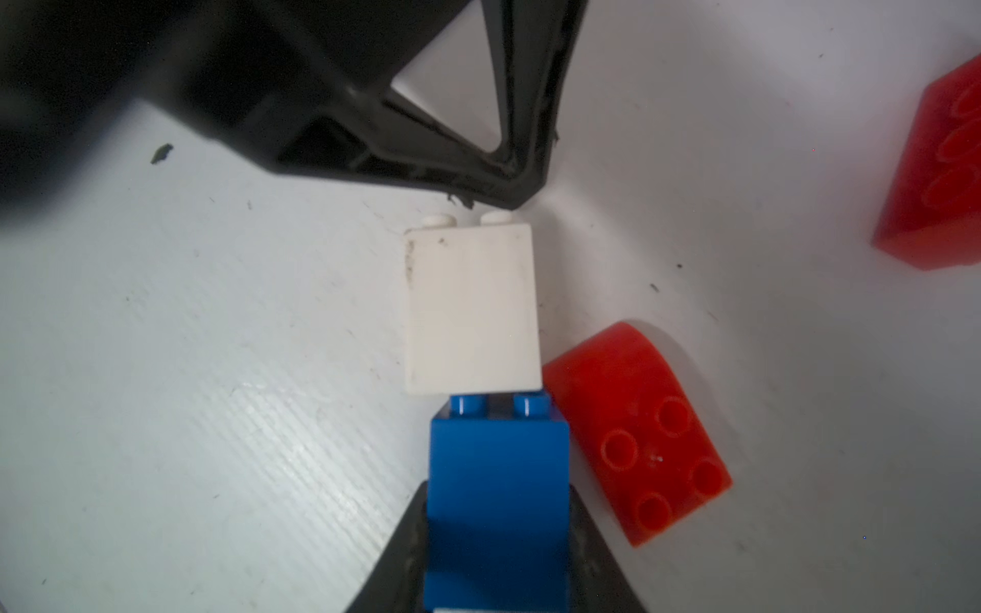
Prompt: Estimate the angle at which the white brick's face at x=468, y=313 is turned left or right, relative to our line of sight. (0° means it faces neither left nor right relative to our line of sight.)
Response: left by 3°

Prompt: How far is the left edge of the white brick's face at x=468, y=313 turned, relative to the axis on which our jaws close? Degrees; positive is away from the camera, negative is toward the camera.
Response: -1

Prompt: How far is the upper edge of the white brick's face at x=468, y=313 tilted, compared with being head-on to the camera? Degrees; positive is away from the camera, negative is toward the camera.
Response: 6

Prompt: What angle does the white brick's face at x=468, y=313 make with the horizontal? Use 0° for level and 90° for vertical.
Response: 1°

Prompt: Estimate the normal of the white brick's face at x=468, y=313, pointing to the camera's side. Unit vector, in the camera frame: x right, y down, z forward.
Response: x=0.00, y=-0.13, z=-0.99

